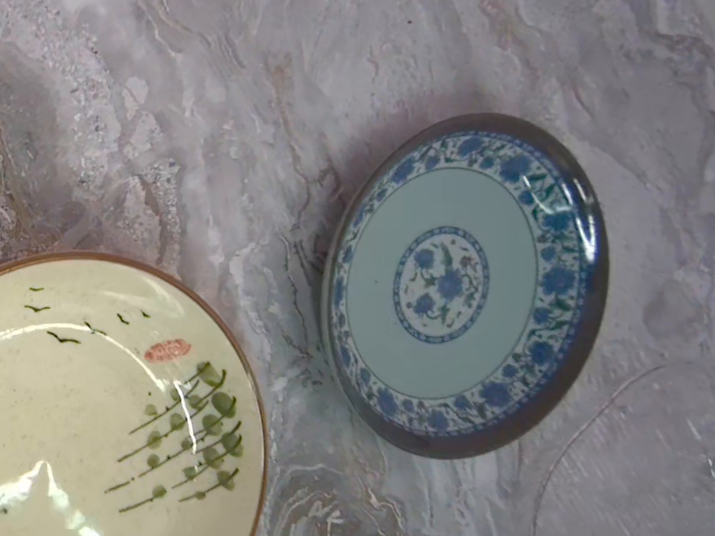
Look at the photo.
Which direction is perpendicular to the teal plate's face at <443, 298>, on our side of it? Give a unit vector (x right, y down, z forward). [0.70, 0.08, -0.71]
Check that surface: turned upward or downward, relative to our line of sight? down
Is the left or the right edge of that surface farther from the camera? right
